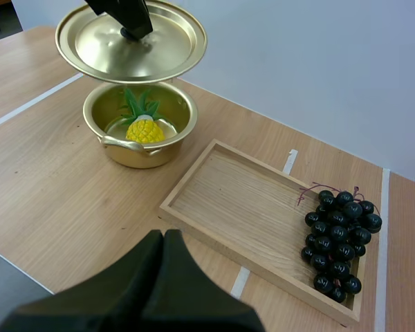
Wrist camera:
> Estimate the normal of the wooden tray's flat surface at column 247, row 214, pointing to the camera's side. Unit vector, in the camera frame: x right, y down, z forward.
[0.17, -0.64, -0.75]
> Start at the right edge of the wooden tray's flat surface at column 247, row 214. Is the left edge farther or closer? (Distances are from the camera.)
Closer.
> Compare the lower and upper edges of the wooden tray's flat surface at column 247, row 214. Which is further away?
Upper.
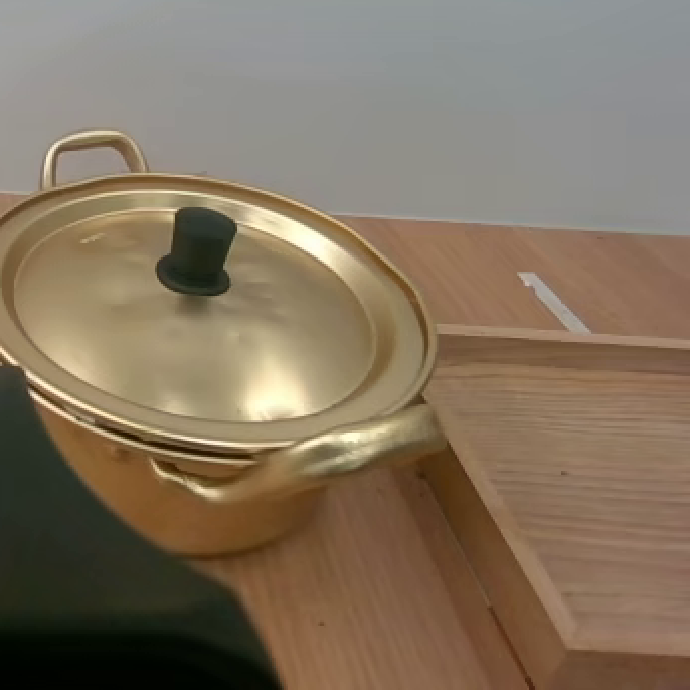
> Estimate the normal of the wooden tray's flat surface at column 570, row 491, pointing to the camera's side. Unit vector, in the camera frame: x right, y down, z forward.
[0.26, -0.79, -0.56]
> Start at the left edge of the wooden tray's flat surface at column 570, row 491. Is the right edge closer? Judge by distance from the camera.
No.
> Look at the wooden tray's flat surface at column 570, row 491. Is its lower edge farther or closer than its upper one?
Closer.
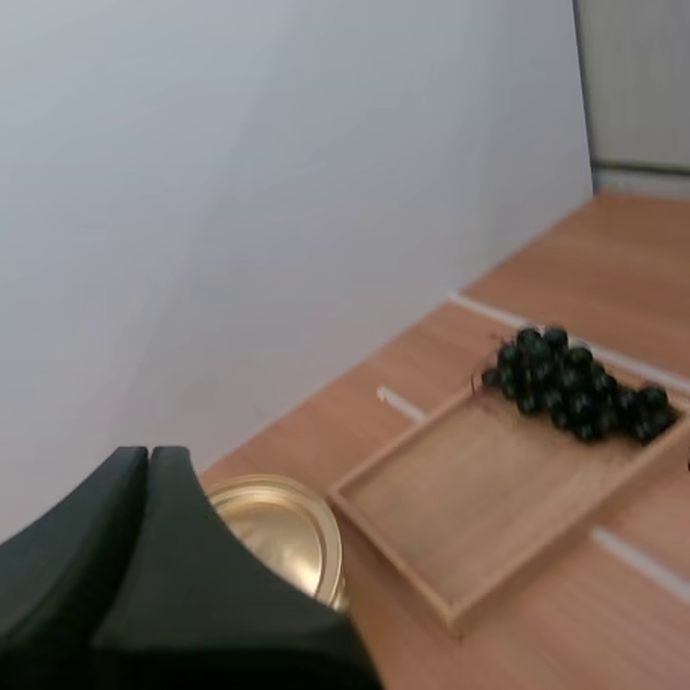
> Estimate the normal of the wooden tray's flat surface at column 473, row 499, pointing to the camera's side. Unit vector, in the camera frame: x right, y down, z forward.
[-0.28, -0.76, -0.58]
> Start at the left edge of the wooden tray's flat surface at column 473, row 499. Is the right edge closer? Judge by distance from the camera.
Yes.
